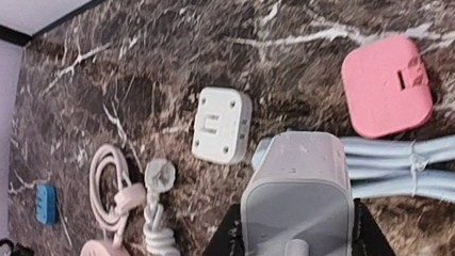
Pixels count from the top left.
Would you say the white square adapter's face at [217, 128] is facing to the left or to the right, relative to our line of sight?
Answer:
Left.
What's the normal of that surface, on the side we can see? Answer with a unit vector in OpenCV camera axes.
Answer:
(-0.66, -0.09, -0.74)
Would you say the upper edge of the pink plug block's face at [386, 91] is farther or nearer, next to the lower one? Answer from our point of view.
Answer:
Farther.
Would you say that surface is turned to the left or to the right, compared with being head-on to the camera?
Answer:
Left.
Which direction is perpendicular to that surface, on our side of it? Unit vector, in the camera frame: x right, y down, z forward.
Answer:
(-0.65, -0.08, -0.76)
